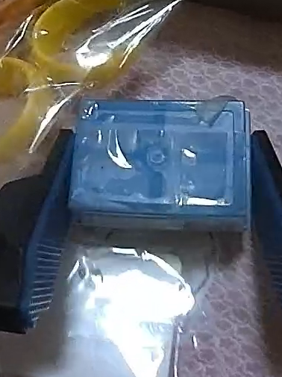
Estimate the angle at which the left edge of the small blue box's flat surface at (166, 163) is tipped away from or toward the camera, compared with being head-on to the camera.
5 deg away

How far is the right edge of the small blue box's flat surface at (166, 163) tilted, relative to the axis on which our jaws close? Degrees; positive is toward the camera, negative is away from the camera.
6

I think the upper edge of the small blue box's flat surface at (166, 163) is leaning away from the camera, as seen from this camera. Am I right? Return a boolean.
true

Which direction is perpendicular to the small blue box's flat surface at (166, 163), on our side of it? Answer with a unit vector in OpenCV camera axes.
[-0.14, -0.16, -0.98]

